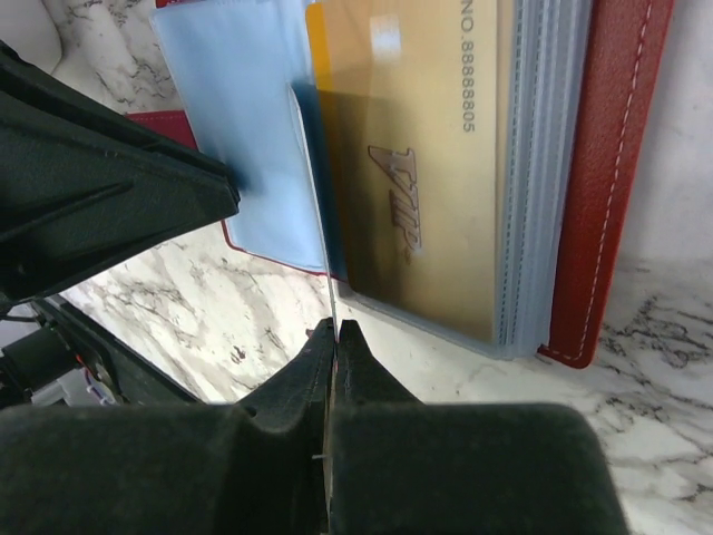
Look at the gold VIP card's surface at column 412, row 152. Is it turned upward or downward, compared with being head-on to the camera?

Down.

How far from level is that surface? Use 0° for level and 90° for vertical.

7 degrees.

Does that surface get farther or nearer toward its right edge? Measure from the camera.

Nearer.

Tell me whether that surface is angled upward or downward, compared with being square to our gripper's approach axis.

Up.

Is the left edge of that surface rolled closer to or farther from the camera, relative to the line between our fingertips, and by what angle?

Farther by 43 degrees.

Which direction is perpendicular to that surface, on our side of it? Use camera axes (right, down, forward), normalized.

(-0.69, 0.41, -0.60)

